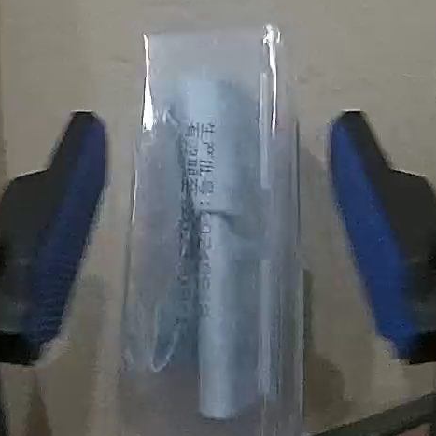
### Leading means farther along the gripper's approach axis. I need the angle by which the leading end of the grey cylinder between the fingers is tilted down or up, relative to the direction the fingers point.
Up by 35°.

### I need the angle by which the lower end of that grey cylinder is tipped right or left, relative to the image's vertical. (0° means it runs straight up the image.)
Right by 3°.

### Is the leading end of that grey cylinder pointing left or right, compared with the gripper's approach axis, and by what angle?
Left by 3°.

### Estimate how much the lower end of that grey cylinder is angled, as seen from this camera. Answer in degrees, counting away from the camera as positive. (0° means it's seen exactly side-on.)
-14

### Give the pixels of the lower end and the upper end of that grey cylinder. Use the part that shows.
234,419 and 215,75

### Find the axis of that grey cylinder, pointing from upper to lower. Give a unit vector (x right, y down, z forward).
x=0.05, y=0.96, z=-0.27

